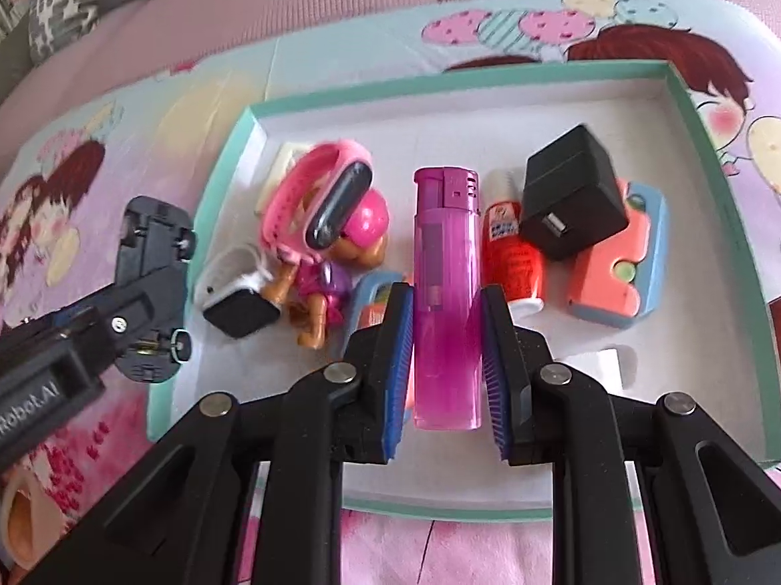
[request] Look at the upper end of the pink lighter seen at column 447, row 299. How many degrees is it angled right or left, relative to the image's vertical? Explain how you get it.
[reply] Ends: upper column 445, row 167; lower column 449, row 431
Result: 1 degree left
